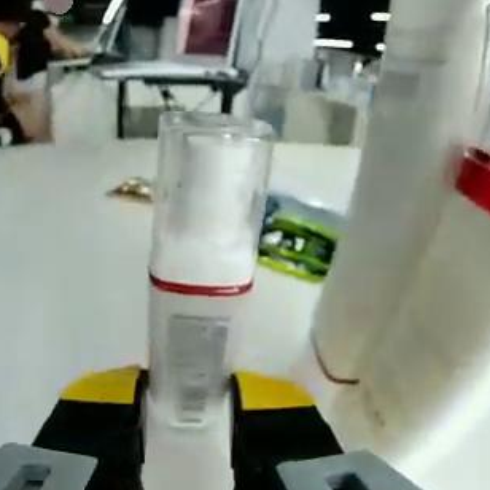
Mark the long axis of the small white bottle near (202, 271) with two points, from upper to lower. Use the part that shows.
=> (217, 114) and (184, 426)
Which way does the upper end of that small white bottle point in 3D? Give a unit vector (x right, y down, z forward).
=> [0.13, -0.91, -0.40]
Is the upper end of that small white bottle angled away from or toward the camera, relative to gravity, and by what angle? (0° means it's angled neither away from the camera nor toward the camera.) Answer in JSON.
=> {"direction": "away", "degrees": 6}
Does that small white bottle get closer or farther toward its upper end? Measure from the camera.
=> closer
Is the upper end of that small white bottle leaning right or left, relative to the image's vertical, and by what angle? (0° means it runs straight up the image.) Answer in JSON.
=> {"direction": "right", "degrees": 6}
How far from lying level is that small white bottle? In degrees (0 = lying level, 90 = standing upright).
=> 84°
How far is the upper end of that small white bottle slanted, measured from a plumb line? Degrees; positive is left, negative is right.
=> 1
